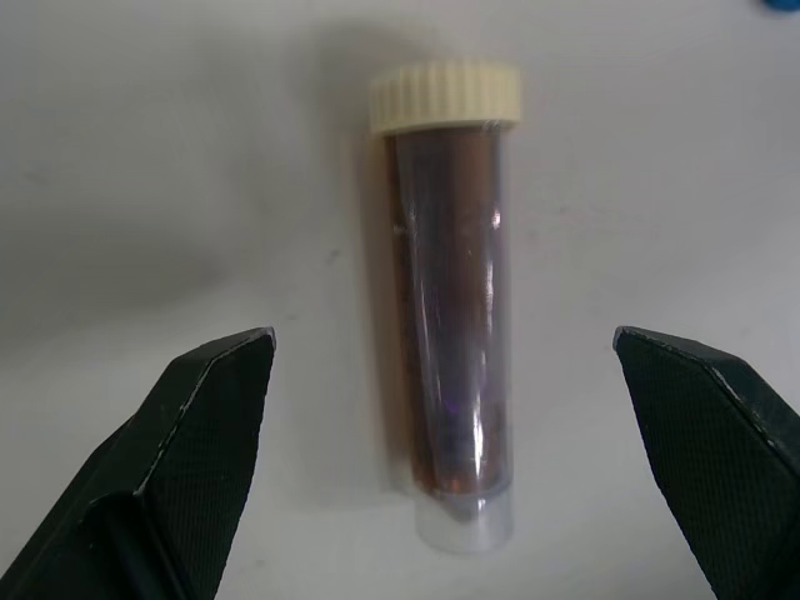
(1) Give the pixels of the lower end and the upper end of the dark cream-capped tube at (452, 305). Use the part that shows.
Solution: (466, 552) and (437, 62)
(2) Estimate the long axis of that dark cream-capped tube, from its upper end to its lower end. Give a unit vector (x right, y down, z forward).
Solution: (0.08, 0.97, 0.23)
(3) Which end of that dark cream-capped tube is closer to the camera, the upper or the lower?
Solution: The upper end
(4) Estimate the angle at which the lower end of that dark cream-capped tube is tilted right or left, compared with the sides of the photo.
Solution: 3° right
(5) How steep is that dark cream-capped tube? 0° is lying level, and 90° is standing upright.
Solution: 0°
